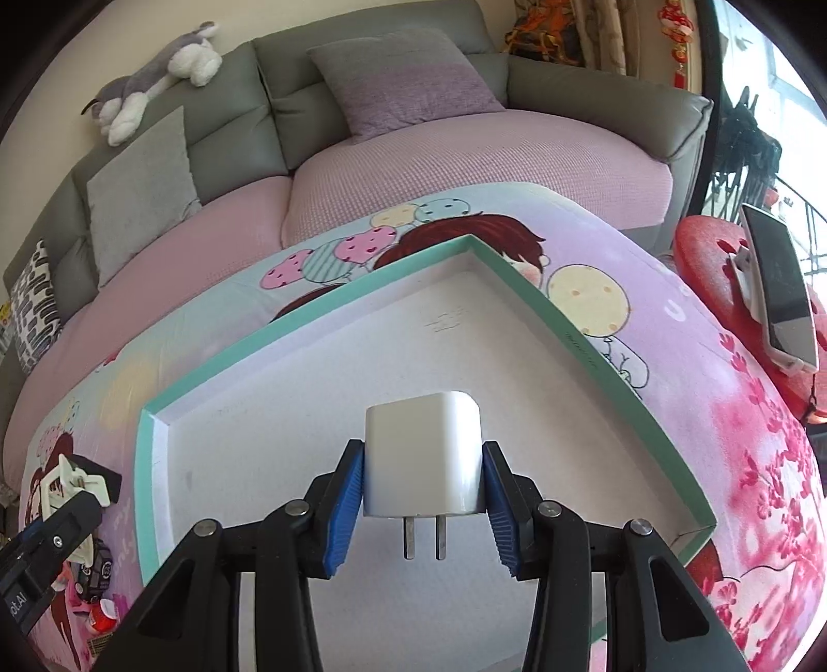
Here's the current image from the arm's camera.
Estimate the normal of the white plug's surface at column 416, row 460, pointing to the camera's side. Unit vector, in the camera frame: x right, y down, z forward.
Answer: x=-0.38, y=-0.48, z=-0.79
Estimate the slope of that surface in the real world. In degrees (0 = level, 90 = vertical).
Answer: 14 degrees
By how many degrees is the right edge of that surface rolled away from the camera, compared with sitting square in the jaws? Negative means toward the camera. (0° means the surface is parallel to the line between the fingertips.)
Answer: -22
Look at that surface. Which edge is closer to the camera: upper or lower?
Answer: Lower
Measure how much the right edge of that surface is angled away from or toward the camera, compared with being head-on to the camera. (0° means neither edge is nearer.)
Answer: 22 degrees toward
